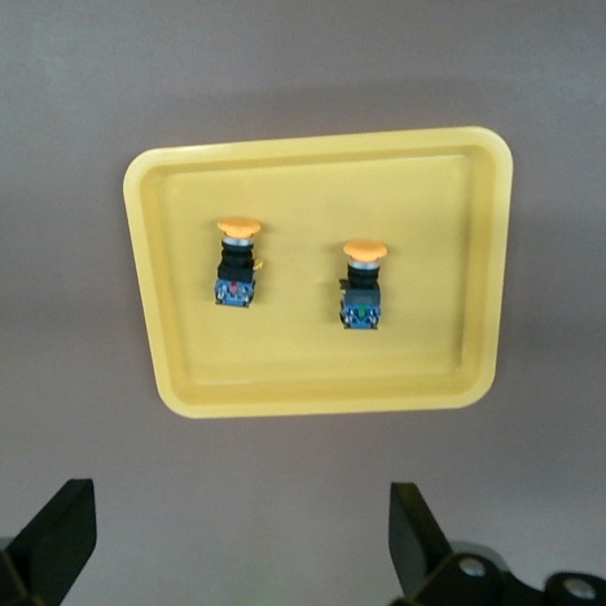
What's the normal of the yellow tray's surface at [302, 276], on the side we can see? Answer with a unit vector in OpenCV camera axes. (0.00, 0.33, -0.94)
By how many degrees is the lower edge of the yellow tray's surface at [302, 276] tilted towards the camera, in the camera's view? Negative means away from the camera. -17
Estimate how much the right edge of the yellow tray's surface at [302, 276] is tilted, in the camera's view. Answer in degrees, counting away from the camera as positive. 0
